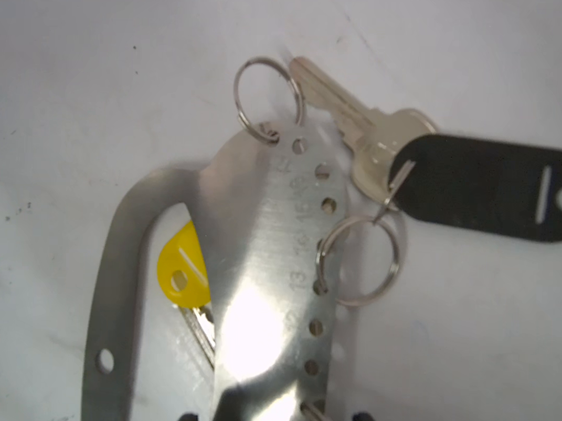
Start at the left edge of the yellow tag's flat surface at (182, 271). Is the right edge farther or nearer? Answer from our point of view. nearer
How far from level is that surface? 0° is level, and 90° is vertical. 3 degrees
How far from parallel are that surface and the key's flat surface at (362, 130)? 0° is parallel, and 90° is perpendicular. 3 degrees
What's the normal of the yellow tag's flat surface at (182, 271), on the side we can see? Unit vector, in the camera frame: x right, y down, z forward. (-0.27, -0.09, -0.96)
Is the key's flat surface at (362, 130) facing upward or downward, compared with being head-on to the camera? upward
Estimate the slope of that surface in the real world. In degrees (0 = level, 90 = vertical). 1 degree
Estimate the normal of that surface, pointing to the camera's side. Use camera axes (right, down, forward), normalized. (-0.23, -0.12, -0.97)
